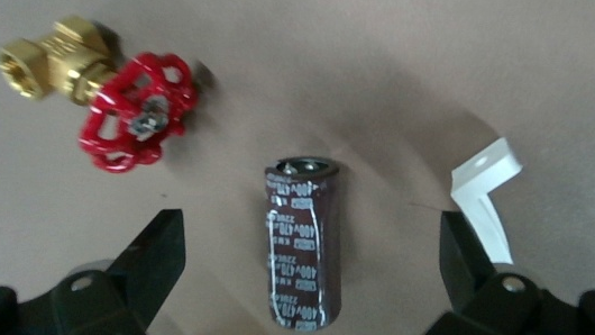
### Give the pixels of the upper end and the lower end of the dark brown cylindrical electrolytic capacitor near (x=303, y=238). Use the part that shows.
(x=300, y=157) and (x=307, y=331)

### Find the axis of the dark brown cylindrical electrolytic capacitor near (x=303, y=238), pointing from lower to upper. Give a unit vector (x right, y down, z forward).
[-0.05, -0.96, -0.28]

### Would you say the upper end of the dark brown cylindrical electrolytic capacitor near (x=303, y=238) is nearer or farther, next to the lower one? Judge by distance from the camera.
Nearer

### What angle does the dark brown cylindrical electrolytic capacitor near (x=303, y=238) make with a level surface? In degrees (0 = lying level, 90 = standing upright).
1 degree

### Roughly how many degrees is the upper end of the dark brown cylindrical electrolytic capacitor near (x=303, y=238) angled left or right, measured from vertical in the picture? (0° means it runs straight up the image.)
Left by 2 degrees

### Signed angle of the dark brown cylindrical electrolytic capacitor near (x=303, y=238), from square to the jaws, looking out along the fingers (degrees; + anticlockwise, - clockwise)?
1

